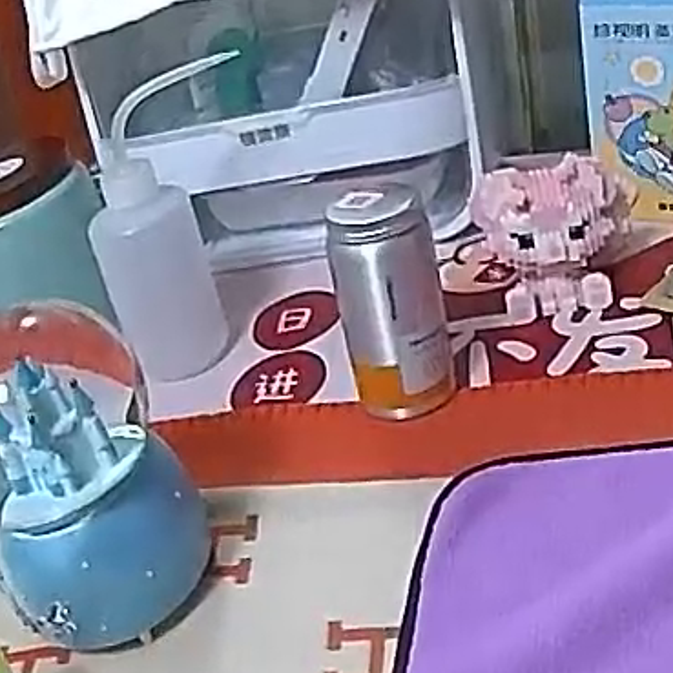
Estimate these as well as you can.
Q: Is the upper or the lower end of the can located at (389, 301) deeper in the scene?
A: The lower end.
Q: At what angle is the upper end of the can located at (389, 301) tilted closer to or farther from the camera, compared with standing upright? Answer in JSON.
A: {"direction": "farther", "degrees": 7}
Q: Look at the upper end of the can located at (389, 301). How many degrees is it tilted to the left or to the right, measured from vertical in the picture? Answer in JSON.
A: {"direction": "left", "degrees": 11}
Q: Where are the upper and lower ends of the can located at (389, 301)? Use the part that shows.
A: (368, 185) and (412, 417)
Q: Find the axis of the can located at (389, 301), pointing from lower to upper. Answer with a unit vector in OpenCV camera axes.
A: [-0.21, -0.88, -0.42]
